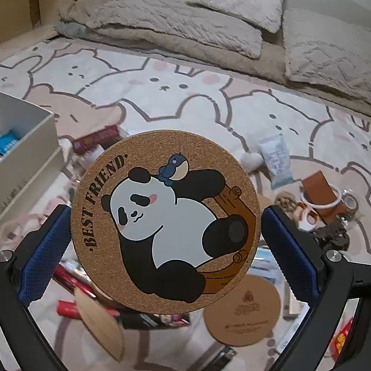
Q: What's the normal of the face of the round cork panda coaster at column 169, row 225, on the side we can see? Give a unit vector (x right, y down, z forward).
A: (0.12, -0.12, -0.98)
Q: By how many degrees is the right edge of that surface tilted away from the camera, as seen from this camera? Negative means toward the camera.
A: 3
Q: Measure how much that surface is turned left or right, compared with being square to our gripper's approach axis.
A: Right by 3 degrees.
